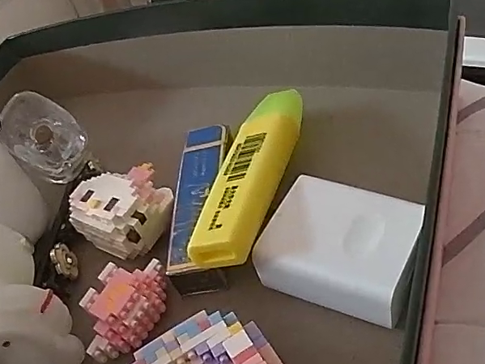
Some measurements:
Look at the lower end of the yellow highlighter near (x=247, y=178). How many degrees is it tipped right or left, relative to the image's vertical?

Left by 23°

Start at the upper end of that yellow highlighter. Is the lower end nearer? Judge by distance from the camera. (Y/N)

Y

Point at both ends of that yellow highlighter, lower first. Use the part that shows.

(x=210, y=271) and (x=289, y=86)

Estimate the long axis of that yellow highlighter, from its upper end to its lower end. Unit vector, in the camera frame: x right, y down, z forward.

x=-0.27, y=0.63, z=-0.72

